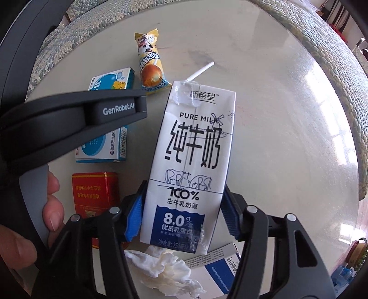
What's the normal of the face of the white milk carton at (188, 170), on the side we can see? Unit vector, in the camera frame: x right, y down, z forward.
x=-0.04, y=-0.18, z=-0.98
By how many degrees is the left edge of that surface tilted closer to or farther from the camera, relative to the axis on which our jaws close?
farther from the camera by 2°
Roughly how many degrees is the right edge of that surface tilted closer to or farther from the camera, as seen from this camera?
0°
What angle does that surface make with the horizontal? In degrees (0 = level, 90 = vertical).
4°
